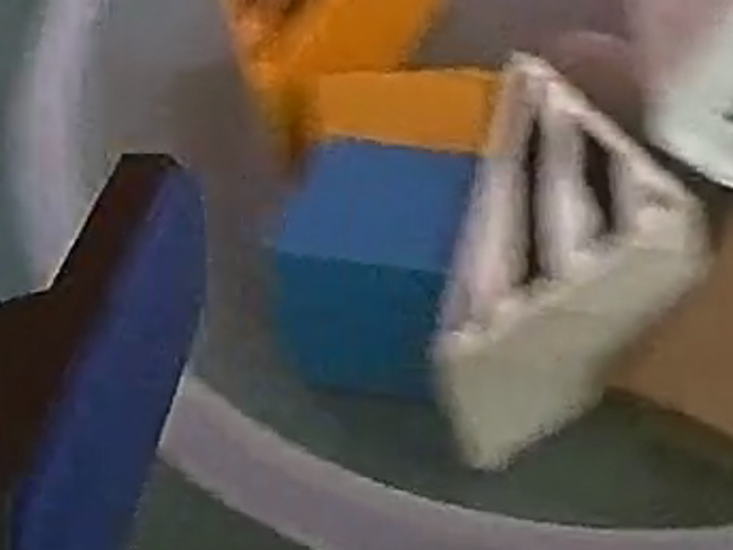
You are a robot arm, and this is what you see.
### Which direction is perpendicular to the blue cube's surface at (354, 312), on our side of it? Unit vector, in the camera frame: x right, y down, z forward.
[-0.35, 0.62, -0.71]

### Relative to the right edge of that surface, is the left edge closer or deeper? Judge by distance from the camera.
deeper

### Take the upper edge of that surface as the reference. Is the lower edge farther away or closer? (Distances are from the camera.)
farther away

